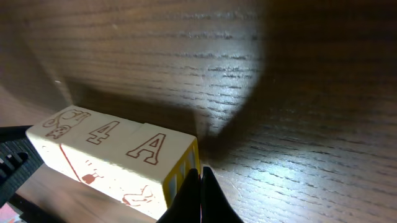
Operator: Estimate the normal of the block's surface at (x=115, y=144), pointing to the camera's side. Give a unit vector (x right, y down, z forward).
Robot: (-0.06, -0.83, -0.55)
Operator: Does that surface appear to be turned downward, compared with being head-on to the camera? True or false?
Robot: False
